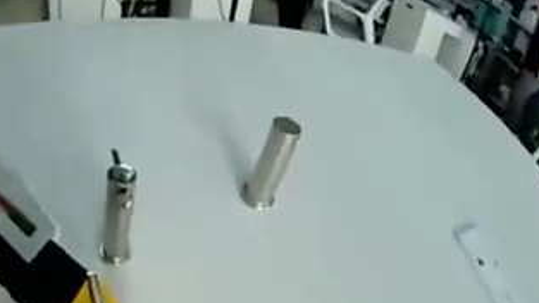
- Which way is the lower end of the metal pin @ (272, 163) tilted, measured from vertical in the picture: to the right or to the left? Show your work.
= Ends: lower (252, 206); upper (290, 119)
Result: Left
